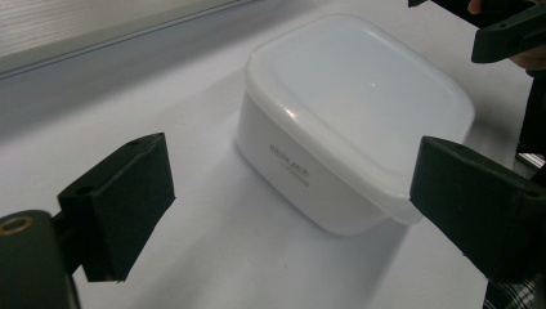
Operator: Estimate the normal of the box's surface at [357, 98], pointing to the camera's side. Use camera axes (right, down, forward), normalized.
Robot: [0.27, -0.53, -0.81]
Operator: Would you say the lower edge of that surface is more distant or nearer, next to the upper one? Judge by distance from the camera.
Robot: nearer
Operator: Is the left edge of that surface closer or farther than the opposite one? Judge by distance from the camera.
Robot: closer
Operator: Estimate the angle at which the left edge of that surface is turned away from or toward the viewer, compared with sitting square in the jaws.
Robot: 16 deg toward
